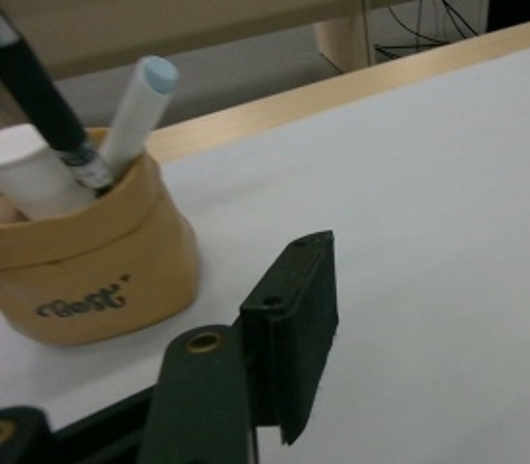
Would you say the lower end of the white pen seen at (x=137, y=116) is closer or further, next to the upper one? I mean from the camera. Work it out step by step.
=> Ends: lower (x=106, y=173); upper (x=166, y=60)
Axis, upper to lower (right, down, forward): (-0.48, 0.52, 0.70)
Result: further
